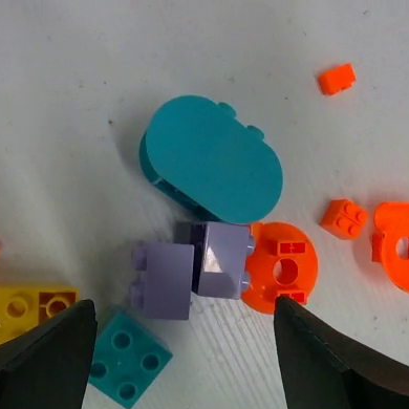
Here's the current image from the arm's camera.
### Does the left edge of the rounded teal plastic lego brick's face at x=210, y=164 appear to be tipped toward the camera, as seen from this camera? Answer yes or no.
yes

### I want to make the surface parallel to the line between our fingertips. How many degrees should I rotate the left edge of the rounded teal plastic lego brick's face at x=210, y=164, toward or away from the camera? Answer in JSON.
{"turn": "away", "degrees": 14}

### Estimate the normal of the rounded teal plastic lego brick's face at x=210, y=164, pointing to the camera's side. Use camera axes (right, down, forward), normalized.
x=0.25, y=-0.04, z=-0.97

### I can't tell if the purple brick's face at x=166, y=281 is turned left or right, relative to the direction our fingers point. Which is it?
right

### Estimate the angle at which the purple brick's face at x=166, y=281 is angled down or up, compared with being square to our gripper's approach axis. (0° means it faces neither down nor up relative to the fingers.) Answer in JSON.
{"direction": "up", "degrees": 44}

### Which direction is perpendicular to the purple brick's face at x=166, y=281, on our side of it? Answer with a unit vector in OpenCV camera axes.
x=0.16, y=-0.02, z=-0.99

